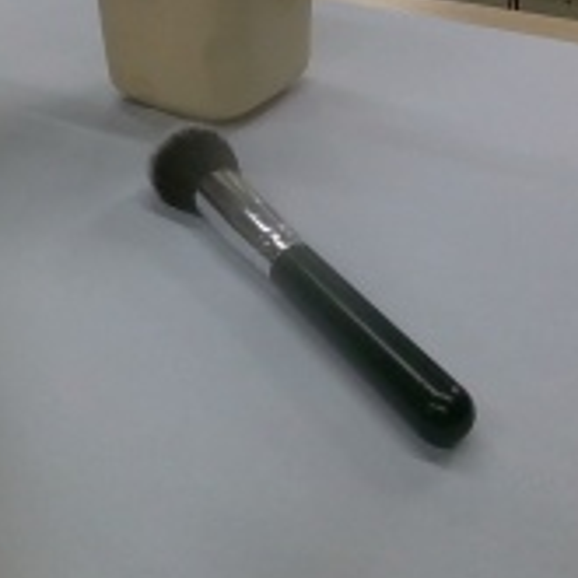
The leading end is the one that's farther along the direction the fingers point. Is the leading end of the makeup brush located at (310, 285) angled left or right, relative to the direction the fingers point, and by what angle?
30 degrees left
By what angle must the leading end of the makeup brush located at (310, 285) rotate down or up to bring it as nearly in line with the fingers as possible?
turn it 16 degrees down
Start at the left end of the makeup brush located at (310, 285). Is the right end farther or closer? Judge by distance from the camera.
closer
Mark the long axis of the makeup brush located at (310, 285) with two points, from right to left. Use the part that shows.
(467, 432) and (162, 145)
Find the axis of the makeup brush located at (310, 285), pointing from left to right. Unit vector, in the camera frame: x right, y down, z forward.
(0.54, 0.54, -0.65)
